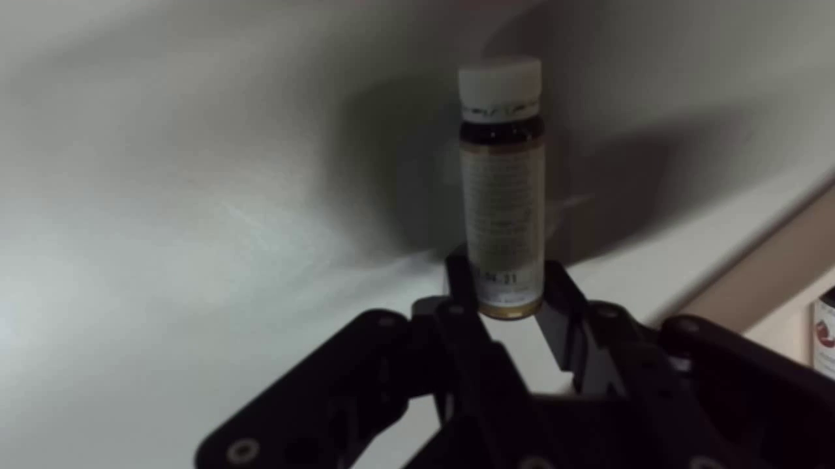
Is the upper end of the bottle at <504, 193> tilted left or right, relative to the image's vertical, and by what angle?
Left by 4 degrees

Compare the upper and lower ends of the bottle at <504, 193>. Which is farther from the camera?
The lower end

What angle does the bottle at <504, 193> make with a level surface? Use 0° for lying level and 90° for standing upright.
7 degrees

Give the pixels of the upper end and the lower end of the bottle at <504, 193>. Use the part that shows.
<494, 62> and <513, 320>

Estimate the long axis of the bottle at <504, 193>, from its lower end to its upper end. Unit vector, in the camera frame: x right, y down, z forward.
x=-0.13, y=-0.92, z=-0.36

